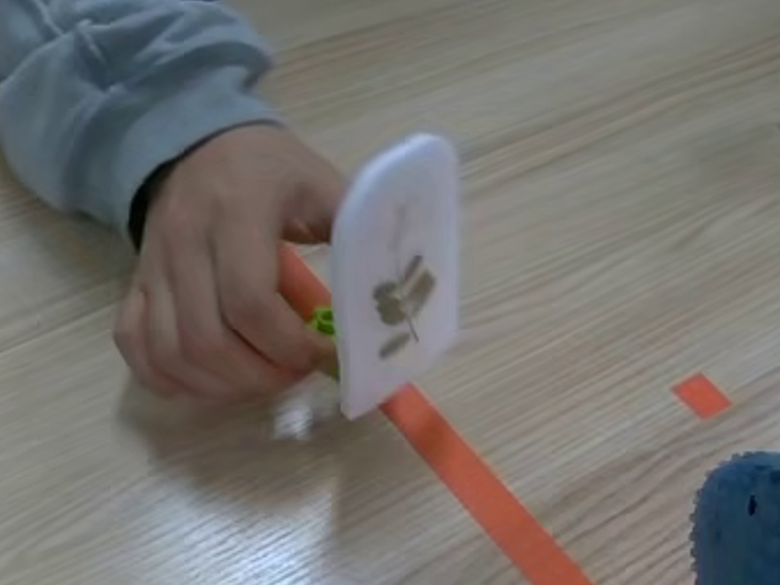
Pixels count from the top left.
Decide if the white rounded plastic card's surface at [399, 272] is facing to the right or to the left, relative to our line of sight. right
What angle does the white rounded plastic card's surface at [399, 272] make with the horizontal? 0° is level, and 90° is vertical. 78 degrees
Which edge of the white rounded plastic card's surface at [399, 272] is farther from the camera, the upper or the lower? lower
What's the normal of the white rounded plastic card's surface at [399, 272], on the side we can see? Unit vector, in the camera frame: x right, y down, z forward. [0.77, 0.35, -0.54]
